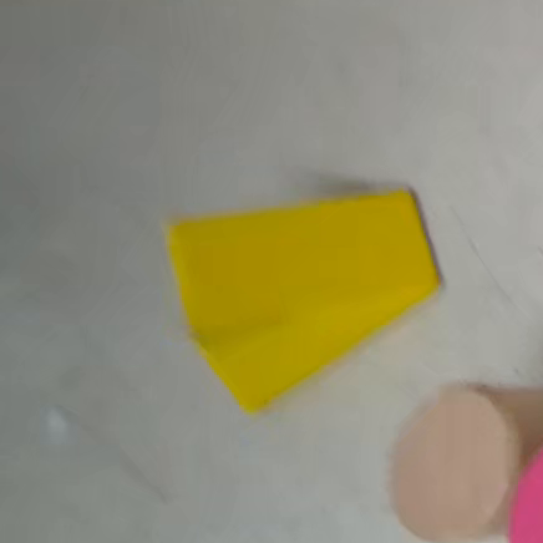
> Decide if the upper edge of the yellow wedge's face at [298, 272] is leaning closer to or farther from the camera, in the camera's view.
farther from the camera
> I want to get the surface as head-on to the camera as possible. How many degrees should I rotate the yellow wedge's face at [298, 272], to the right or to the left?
turn it 7° to the right
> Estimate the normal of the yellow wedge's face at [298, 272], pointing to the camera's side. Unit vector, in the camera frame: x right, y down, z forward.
(-0.12, -0.39, -0.91)
